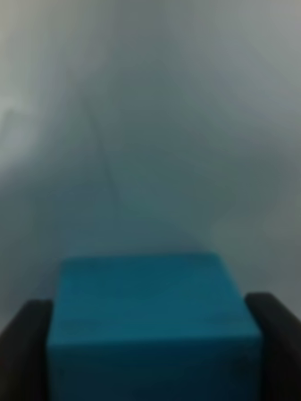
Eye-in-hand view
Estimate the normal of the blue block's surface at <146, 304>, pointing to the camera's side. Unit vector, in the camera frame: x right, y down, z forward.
(0.01, -0.93, -0.38)
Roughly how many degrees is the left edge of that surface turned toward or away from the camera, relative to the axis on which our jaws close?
1° away
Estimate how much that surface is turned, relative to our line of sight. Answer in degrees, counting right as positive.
2
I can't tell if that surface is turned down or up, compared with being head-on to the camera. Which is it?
Up
